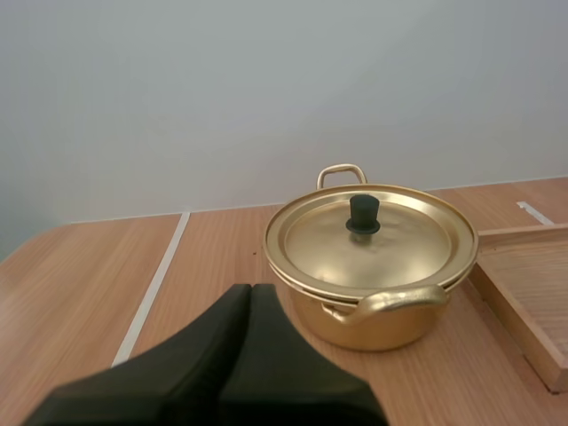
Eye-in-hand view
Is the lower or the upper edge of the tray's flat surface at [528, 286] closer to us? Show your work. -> Normal (right, down, forward): x=-0.11, y=-0.87, z=-0.48
Result: Lower
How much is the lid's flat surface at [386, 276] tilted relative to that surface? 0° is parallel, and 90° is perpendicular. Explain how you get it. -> Normal (right, down, forward): x=-0.12, y=-0.87, z=-0.48
Other normal: x=-0.11, y=-0.87, z=-0.48
Result: 1°
